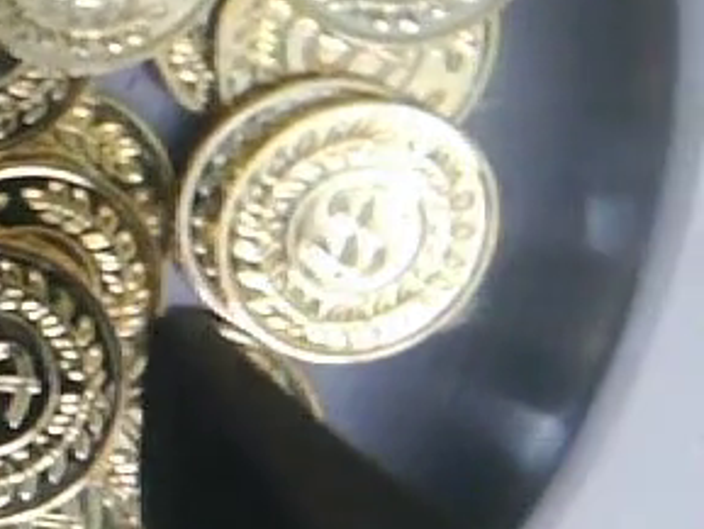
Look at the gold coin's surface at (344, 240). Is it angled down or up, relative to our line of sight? down
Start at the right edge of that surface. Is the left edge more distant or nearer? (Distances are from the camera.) nearer
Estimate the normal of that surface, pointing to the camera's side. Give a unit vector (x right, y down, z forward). [0.37, 0.33, -0.87]
